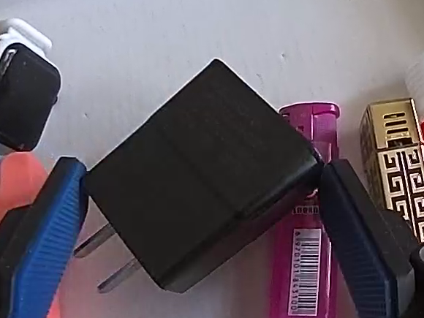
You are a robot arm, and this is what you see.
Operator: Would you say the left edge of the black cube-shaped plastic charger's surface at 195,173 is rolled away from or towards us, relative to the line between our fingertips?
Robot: away
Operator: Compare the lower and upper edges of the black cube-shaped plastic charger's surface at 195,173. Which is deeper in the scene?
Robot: upper
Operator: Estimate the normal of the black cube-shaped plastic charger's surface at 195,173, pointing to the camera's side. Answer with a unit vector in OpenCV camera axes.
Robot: [-0.25, -0.31, -0.92]
